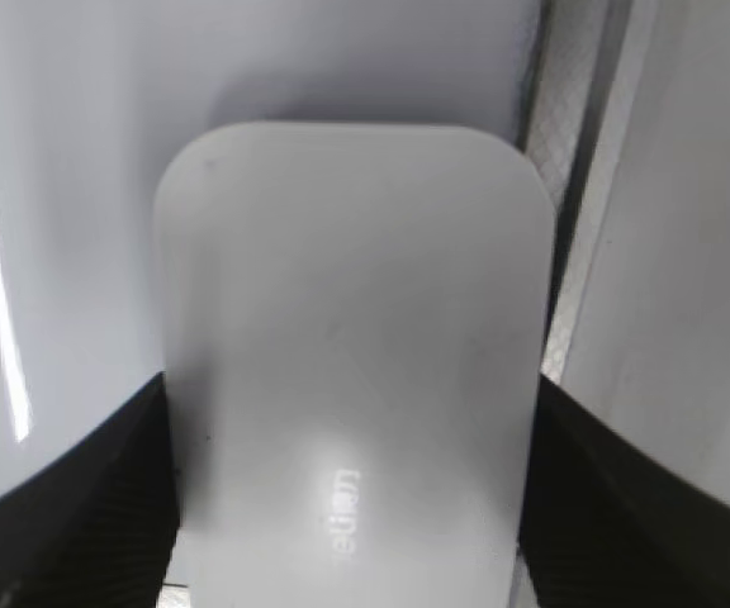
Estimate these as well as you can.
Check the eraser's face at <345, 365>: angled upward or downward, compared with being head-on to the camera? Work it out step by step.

Normal (right, down, forward): [0.01, 0.26, -0.96]
Result: down

